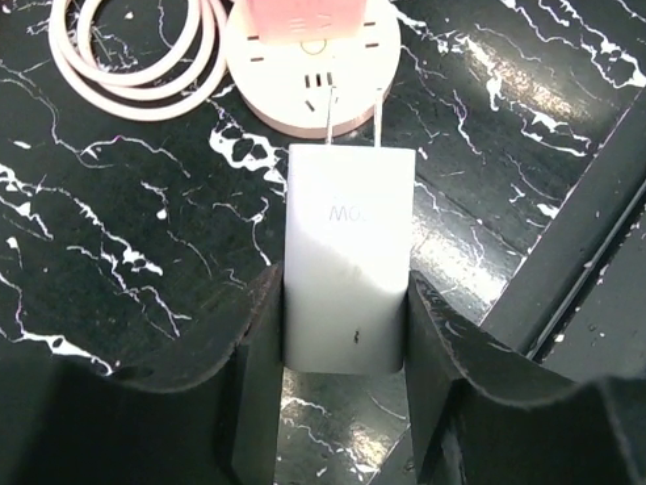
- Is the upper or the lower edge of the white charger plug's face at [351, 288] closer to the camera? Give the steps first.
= Normal (right, down, forward): (-0.04, 0.18, -0.98)
Result: the upper edge
